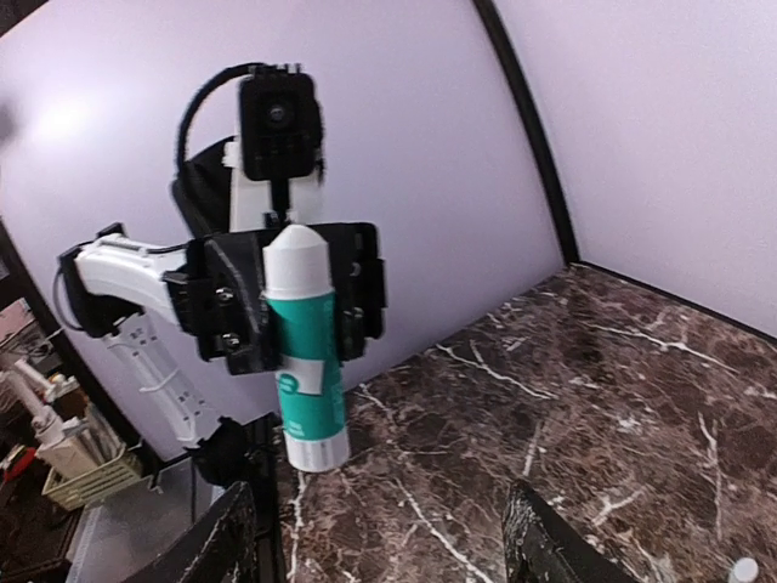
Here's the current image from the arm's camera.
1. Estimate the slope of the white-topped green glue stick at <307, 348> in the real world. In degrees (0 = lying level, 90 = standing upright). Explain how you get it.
Ends: upper <293, 225>; lower <325, 471>
Axis, lower to upper (right, down, forward): x=-0.07, y=-0.98, z=-0.18
Up: x=-0.38, y=-0.84, z=-0.38
Result: 67 degrees
